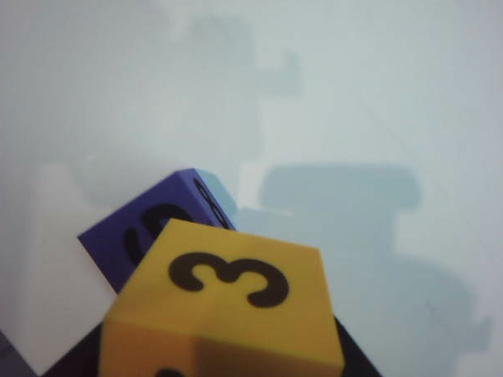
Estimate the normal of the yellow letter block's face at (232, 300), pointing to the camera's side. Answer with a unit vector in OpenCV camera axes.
(0.14, -0.94, -0.31)
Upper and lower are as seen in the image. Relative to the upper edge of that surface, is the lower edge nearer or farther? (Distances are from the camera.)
nearer
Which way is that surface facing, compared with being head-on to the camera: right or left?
right
